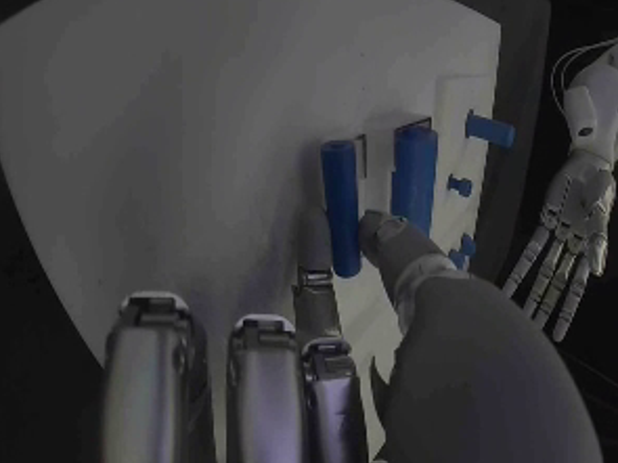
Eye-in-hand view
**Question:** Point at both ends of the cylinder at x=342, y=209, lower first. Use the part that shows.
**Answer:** x=346, y=277 and x=338, y=140

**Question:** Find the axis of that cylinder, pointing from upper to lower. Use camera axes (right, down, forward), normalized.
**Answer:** [0.13, 0.87, 0.47]

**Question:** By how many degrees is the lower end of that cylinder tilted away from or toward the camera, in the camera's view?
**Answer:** 26 degrees away

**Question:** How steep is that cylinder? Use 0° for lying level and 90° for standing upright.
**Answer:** 1 degree

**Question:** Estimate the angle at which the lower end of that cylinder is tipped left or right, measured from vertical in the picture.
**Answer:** 3 degrees right

